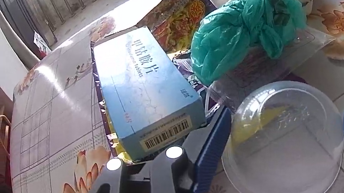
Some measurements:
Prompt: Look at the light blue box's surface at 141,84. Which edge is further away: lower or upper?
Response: Upper

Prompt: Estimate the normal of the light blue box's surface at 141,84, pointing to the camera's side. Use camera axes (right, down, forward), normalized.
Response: [-0.19, -0.66, -0.73]

